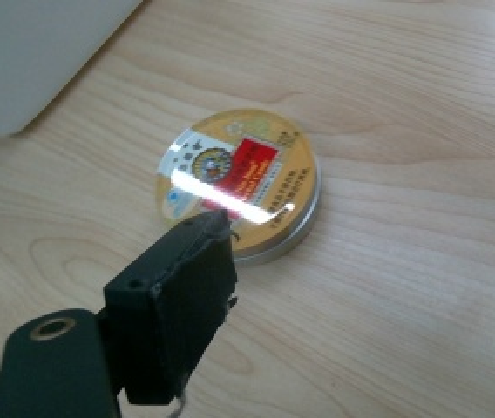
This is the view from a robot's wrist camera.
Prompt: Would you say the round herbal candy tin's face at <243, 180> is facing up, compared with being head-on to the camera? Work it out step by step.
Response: Normal (right, down, forward): [-0.29, -0.41, -0.87]
Result: yes

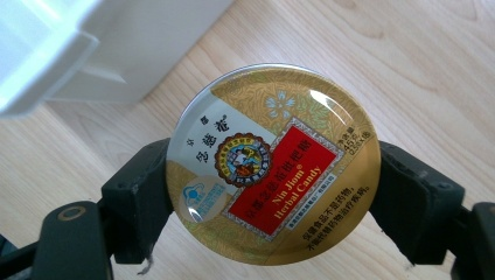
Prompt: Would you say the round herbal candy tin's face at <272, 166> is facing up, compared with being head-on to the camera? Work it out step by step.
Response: Normal (right, down, forward): [0.01, 0.27, -0.96]
Result: no

